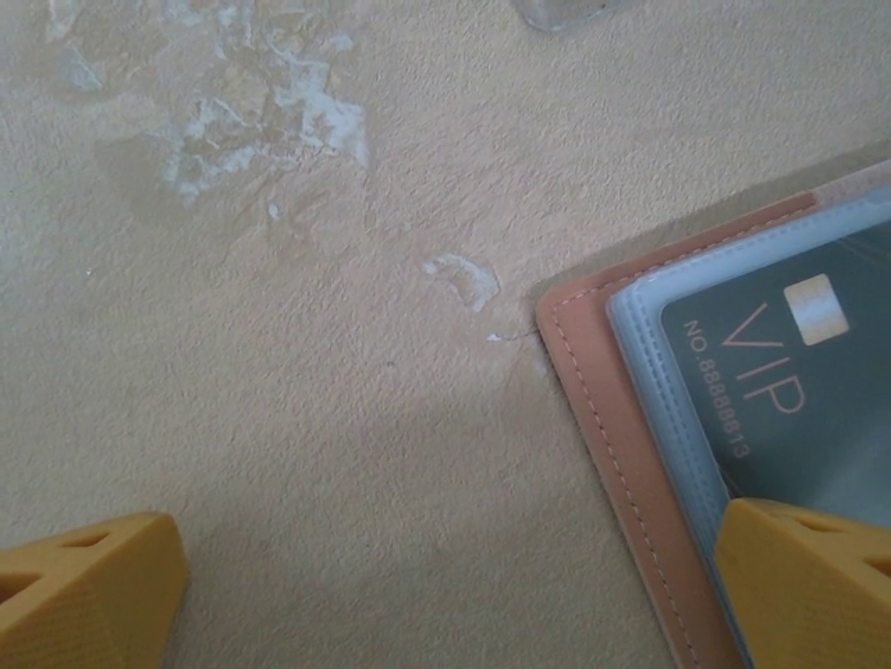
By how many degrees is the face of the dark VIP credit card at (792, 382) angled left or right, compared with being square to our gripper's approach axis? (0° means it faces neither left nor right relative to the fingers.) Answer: Right by 3 deg
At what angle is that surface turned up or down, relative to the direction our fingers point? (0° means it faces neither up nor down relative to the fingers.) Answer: Up by 35 deg
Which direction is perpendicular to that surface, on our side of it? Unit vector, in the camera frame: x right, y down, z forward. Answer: (0.05, -0.15, -0.99)
